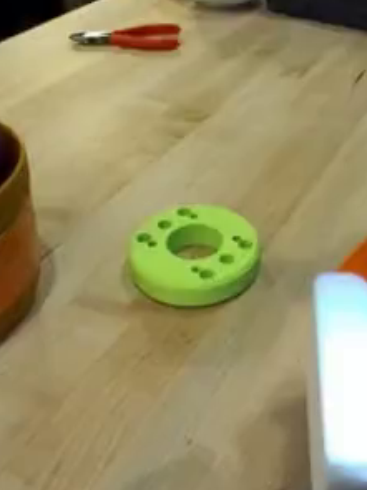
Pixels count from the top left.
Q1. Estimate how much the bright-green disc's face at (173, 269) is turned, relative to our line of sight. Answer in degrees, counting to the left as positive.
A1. 7

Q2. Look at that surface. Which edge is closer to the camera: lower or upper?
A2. Lower.

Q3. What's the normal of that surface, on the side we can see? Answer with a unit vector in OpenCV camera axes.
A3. [-0.07, -0.76, -0.65]

